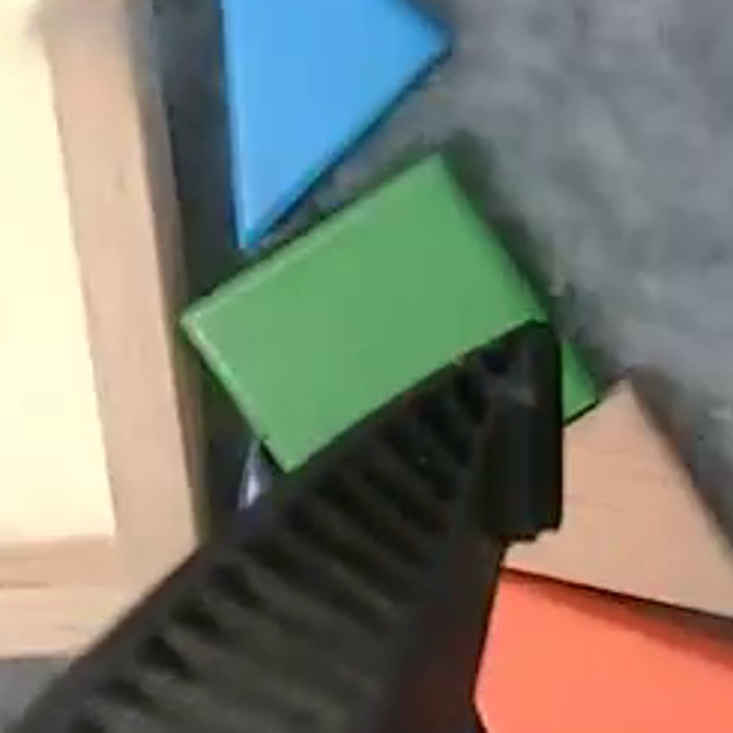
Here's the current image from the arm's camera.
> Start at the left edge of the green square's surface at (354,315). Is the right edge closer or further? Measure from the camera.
closer
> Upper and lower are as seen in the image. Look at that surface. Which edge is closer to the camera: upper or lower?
upper
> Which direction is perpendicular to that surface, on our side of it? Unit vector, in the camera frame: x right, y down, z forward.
(-0.15, 0.30, -0.94)
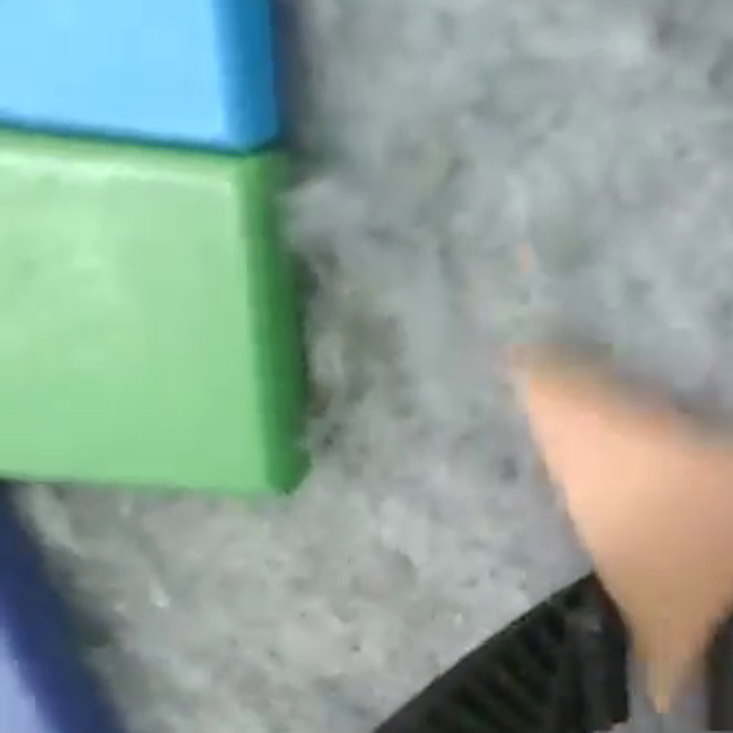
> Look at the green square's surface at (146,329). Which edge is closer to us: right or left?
right
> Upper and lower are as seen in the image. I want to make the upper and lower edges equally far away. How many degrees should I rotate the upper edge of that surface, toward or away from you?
turn it away from me by 21 deg
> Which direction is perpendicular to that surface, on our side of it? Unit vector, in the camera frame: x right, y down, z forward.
(-0.29, 0.35, -0.89)
